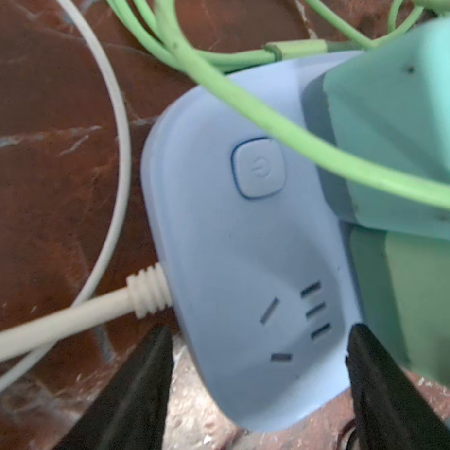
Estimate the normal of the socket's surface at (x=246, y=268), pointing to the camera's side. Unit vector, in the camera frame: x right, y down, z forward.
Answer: (0.27, 0.16, -0.95)
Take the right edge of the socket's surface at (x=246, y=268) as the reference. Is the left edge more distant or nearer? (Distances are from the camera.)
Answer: Nearer.
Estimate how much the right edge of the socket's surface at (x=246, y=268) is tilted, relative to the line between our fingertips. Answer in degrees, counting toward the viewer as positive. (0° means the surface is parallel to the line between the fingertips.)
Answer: -21
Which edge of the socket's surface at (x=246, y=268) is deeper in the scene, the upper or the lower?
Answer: The lower edge.
